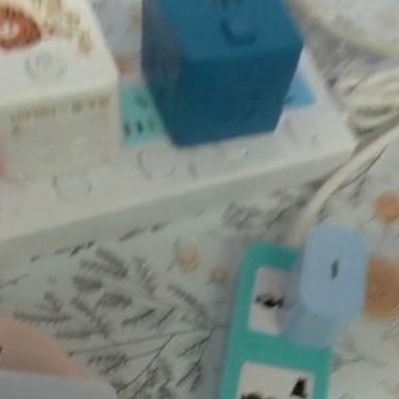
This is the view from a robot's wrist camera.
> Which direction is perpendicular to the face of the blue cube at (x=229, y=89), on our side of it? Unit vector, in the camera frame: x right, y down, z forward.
x=0.33, y=0.79, z=-0.51
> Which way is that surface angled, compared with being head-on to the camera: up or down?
down
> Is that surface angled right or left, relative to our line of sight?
right
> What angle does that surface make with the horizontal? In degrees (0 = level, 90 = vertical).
89°
